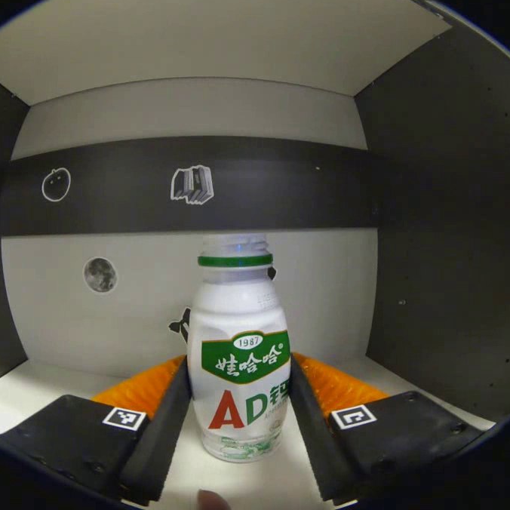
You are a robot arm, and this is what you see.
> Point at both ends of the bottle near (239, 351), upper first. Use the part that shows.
(230, 235) and (249, 462)
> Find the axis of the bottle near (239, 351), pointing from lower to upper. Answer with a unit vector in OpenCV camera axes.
[-0.07, -1.00, 0.02]
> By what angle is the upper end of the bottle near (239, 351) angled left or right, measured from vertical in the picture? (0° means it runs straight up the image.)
Left by 5 deg.
